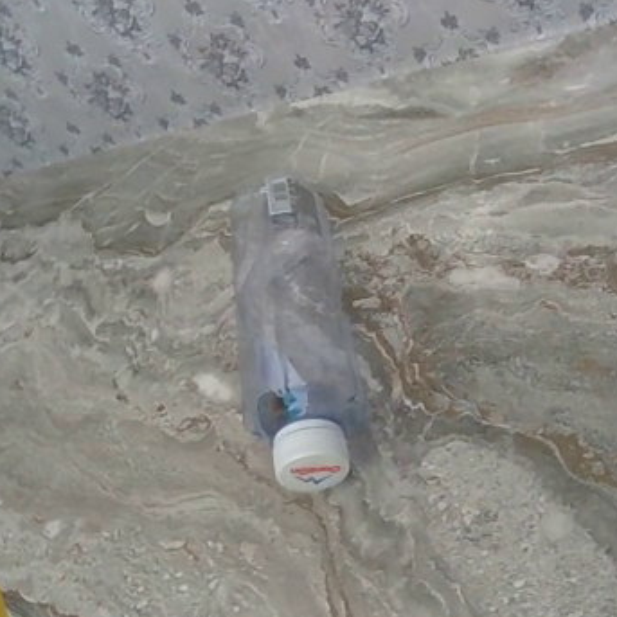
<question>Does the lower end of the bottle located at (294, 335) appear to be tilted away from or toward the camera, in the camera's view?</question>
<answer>Toward.</answer>
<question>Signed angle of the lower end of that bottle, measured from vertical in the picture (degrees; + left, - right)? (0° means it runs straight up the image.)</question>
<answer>-8</answer>
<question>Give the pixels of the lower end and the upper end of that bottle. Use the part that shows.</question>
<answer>(316, 490) and (272, 178)</answer>
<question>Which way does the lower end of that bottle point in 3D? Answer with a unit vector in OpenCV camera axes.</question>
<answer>(0.13, 0.79, -0.60)</answer>
